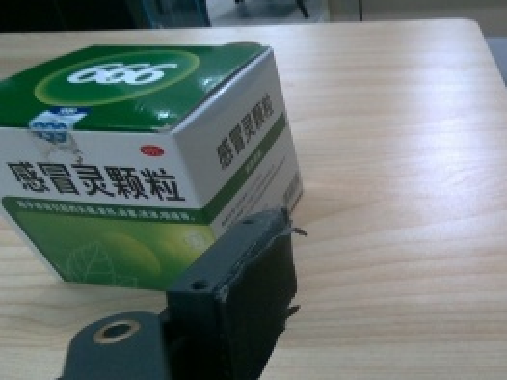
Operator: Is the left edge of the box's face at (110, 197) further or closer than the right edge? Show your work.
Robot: Normal (right, down, forward): [-0.38, 0.57, -0.72]
Result: Further.
